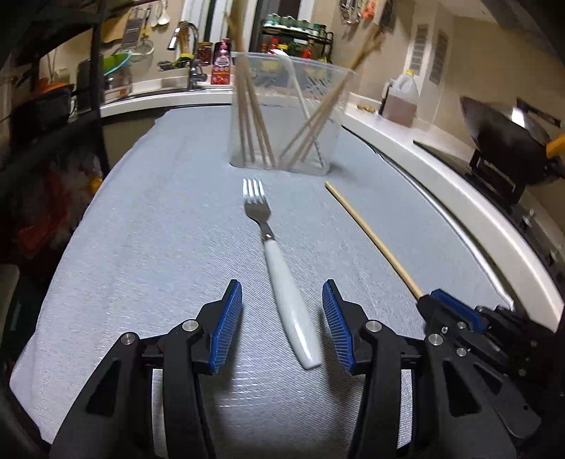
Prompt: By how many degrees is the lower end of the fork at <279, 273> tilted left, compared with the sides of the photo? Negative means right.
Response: -19

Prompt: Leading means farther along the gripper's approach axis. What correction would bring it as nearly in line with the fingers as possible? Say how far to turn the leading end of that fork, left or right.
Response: turn it 16 deg right

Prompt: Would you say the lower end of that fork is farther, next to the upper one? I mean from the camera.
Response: no

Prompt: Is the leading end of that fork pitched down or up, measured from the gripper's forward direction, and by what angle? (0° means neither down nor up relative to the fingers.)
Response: 25 deg up

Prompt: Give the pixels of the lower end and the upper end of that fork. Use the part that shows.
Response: <313, 367> and <248, 177>

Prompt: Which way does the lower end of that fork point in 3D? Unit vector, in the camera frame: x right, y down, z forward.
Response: [0.26, 0.62, -0.74]

